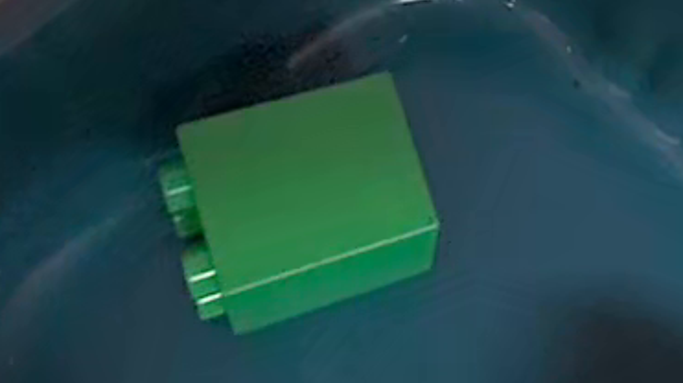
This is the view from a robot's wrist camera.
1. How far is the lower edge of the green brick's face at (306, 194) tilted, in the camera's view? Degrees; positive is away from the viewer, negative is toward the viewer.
-17
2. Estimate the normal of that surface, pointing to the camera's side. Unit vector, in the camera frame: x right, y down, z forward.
(0.00, -0.29, -0.96)
